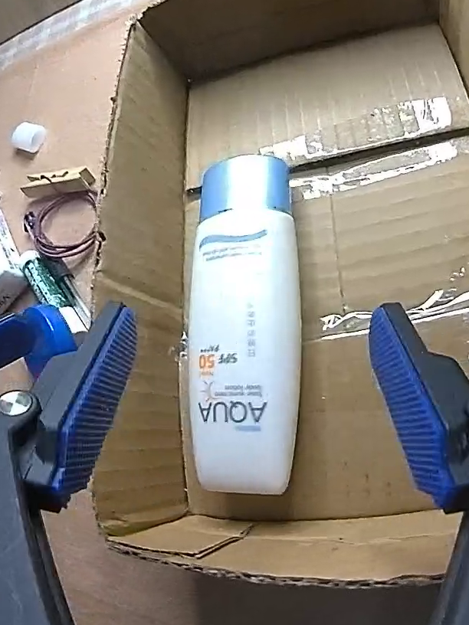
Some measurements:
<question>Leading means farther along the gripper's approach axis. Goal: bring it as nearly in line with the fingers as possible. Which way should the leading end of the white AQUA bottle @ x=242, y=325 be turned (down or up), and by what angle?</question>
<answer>turn it 47 deg down</answer>
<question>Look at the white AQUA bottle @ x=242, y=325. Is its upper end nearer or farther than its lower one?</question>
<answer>farther</answer>
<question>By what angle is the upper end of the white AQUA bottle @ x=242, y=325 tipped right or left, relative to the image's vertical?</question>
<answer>2 deg right</answer>
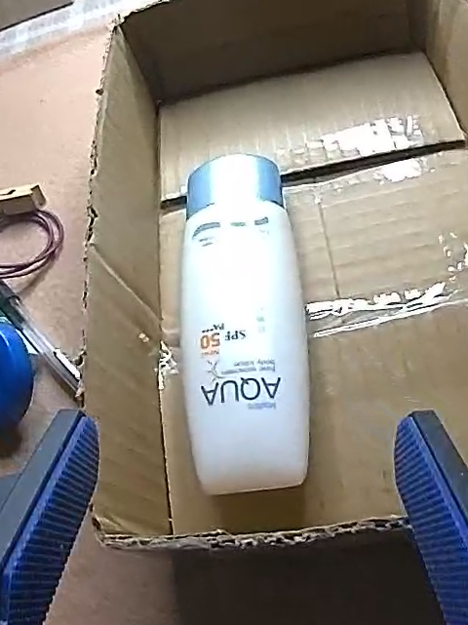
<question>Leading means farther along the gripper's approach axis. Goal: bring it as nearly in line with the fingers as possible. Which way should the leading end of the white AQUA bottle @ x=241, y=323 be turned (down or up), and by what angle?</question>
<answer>turn it 42 deg down</answer>
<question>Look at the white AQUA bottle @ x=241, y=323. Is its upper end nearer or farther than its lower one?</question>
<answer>farther</answer>
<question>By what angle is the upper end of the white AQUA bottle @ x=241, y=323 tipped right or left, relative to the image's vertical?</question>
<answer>3 deg left</answer>
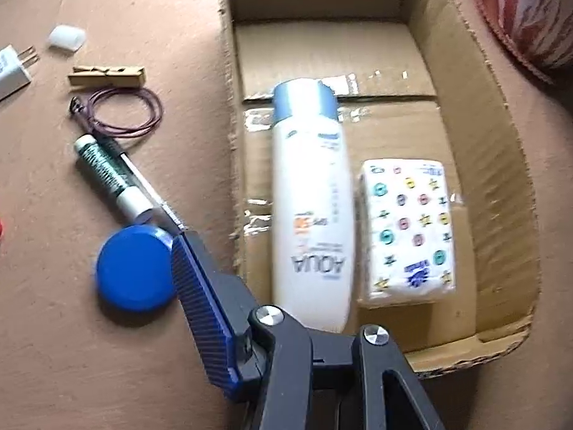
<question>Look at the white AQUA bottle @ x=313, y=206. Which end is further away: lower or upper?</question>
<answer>upper</answer>
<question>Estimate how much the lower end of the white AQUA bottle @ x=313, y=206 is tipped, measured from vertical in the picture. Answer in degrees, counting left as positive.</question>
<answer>-3</answer>
